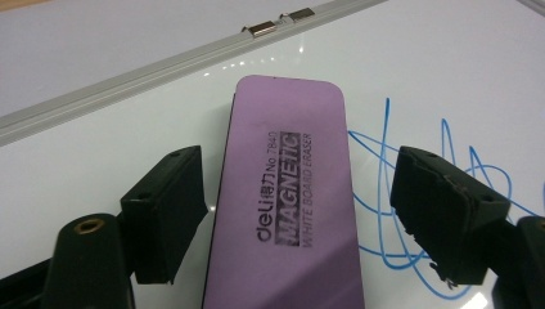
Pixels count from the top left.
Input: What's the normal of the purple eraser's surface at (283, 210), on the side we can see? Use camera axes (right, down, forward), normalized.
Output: [0.08, -0.49, -0.87]
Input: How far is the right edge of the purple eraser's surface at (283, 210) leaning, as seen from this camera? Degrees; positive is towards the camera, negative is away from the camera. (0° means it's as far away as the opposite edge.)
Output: -7
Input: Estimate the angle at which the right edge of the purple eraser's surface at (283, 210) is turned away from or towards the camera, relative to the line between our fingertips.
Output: 5° away from the camera
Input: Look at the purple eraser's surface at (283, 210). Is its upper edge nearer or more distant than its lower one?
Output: more distant
